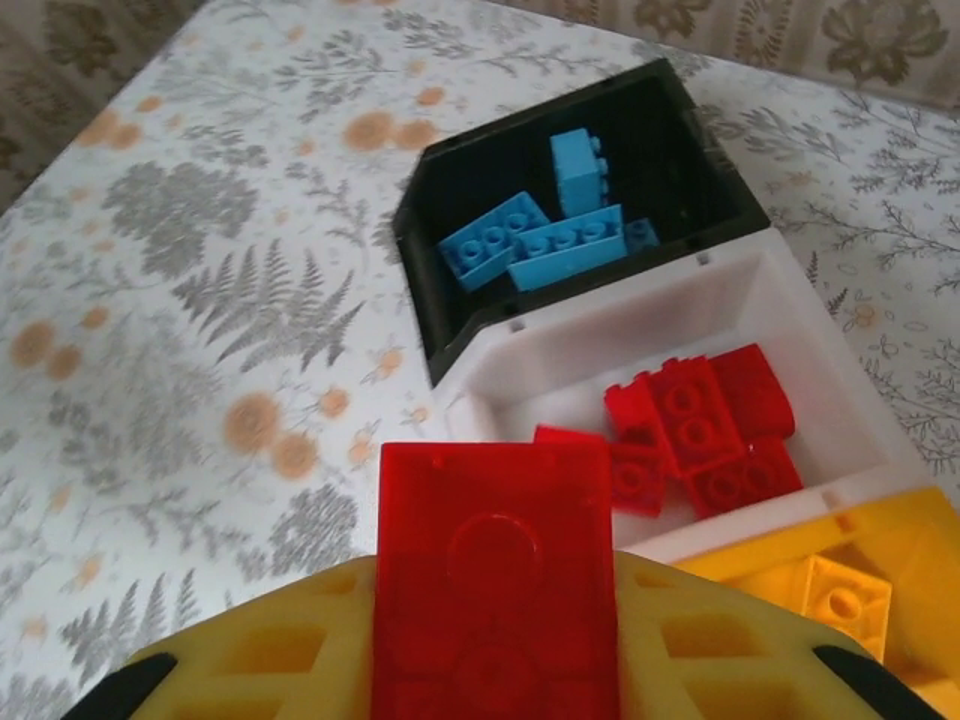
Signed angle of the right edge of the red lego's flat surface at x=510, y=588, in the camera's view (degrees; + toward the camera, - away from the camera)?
1
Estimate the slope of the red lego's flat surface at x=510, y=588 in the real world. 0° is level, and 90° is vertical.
13°
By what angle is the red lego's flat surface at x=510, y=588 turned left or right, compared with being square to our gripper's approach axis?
left by 4°
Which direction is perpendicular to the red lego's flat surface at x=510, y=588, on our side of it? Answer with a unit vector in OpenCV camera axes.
x=-0.06, y=-0.25, z=-0.97
